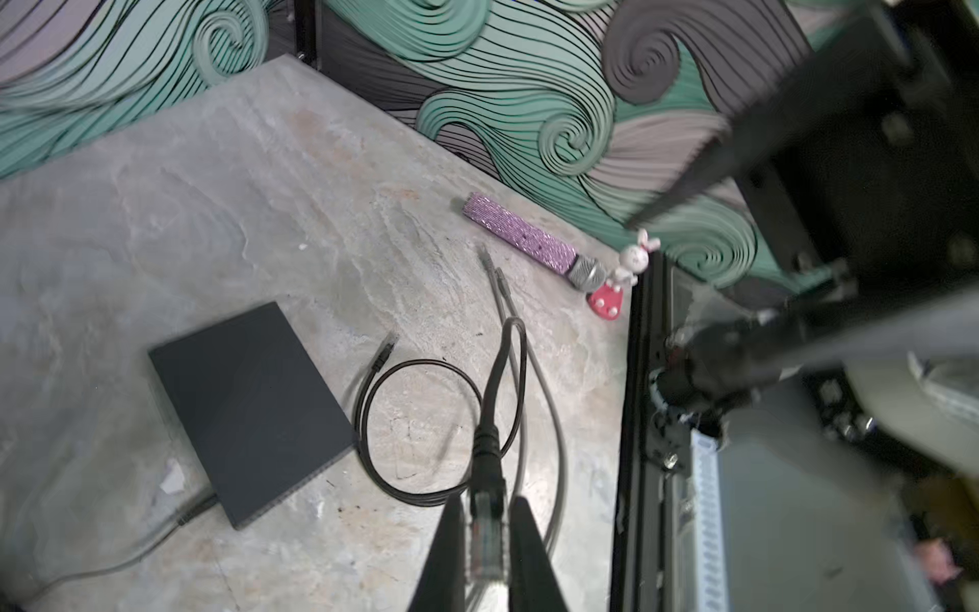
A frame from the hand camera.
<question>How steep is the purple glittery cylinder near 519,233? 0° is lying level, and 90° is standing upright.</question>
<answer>1°</answer>
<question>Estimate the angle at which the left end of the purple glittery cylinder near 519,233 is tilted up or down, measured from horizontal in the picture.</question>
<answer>33° up</answer>
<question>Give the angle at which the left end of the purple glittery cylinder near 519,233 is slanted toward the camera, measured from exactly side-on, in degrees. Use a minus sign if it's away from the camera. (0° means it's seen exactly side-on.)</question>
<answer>-1</answer>
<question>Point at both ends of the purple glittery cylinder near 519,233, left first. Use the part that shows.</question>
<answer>467,200 and 571,266</answer>
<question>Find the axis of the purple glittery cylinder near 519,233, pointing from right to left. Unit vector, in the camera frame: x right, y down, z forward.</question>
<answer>(-0.86, -0.52, 0.00)</answer>
